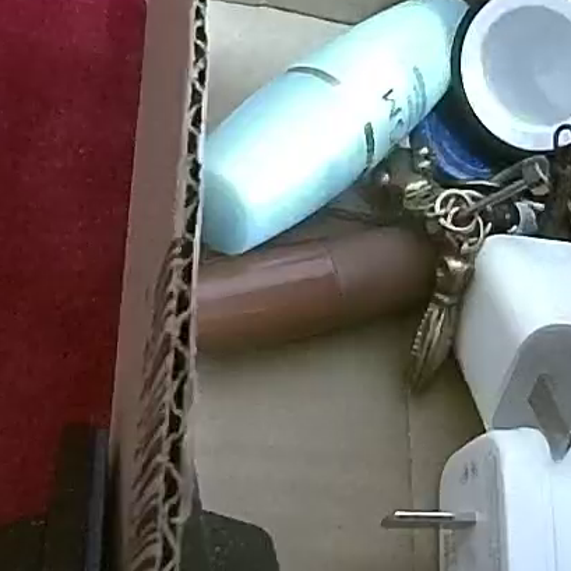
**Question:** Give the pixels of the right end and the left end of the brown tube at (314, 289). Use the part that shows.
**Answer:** (436, 260) and (191, 317)

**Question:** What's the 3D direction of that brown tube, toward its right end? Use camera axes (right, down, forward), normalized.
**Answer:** (0.91, -0.20, 0.36)

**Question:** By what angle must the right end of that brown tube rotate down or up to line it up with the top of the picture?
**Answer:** turn it down by 13 degrees

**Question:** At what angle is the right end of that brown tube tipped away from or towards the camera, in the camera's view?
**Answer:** away by 23 degrees

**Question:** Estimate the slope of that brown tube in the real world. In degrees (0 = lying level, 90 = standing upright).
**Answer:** 1 degree

